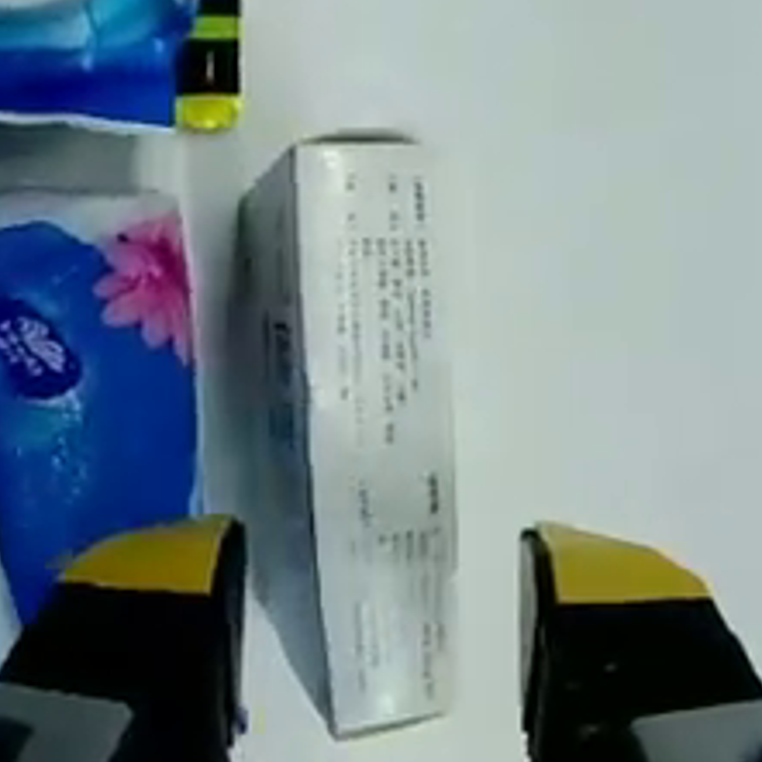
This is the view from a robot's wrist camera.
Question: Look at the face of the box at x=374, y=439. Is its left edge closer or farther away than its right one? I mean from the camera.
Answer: Closer.

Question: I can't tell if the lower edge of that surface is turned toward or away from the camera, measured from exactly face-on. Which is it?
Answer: Away.

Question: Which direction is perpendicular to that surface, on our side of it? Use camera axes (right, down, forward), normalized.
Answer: x=0.38, y=0.12, z=-0.92

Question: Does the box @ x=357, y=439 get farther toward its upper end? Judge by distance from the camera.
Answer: No.

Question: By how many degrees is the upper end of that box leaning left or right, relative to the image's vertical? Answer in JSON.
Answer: {"direction": "left", "degrees": 5}

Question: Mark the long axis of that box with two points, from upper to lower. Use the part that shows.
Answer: x=335, y=141 and x=384, y=733

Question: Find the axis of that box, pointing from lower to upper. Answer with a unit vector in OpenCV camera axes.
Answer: x=-0.07, y=-0.99, z=-0.12

